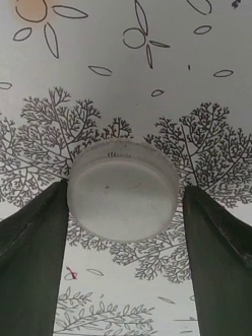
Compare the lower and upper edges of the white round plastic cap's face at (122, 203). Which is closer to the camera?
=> The upper edge.
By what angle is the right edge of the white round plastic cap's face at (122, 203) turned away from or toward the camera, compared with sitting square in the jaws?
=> 4° toward the camera.
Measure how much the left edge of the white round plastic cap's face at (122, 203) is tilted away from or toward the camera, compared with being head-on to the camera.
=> 6° away from the camera.
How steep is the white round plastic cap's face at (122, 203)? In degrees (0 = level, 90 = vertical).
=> 6°.
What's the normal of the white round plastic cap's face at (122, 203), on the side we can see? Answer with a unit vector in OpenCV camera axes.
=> [-0.08, 0.51, -0.86]
